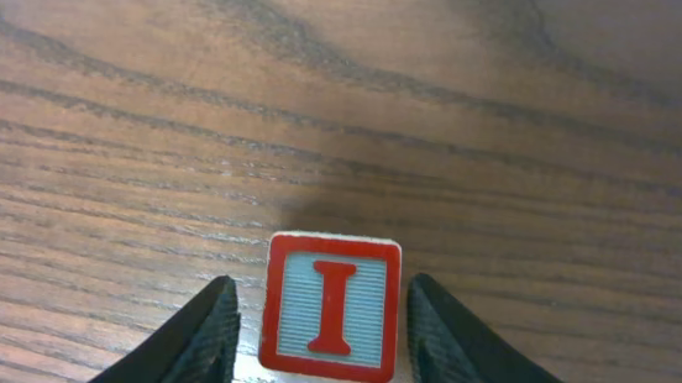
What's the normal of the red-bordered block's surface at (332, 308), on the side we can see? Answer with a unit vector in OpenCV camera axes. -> x=-0.04, y=-0.10, z=-0.99
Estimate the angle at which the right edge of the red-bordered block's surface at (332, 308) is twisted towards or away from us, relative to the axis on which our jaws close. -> towards us by 5°
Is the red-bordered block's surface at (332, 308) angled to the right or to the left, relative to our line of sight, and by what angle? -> to the left by 4°
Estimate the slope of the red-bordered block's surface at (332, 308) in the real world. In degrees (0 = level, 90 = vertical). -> 1°
